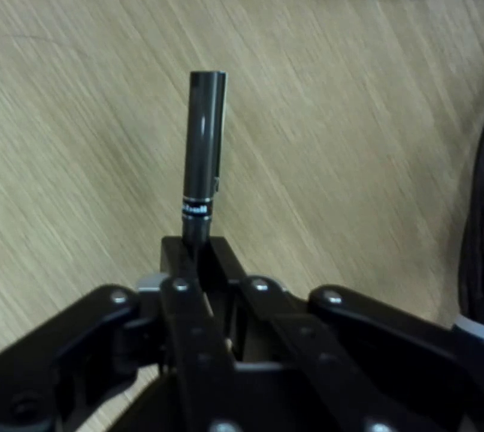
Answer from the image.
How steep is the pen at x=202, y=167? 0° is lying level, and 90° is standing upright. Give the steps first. Ends: upper x=211, y=70; lower x=193, y=257
Axis, lower to upper (right, down, forward): [0.12, -0.96, -0.26]
Up: [0.24, 0.27, -0.93]
Result: 1°
